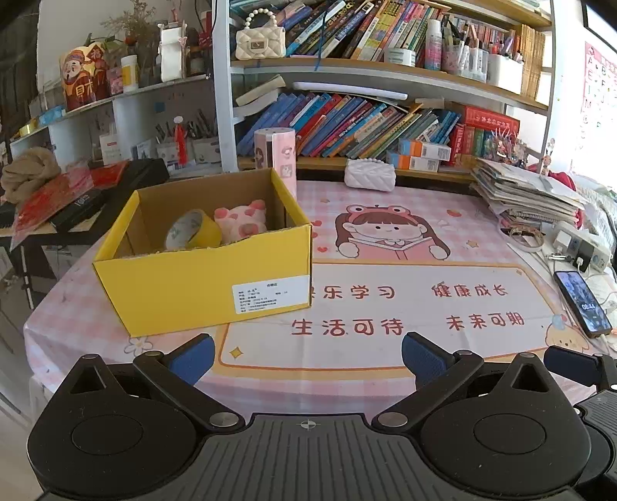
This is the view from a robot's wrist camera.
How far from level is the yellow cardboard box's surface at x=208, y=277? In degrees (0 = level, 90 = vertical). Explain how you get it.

Normal (right, down, forward): (0.29, 0.54, -0.79)
Up: (0.01, -0.83, -0.55)
Result: 90°

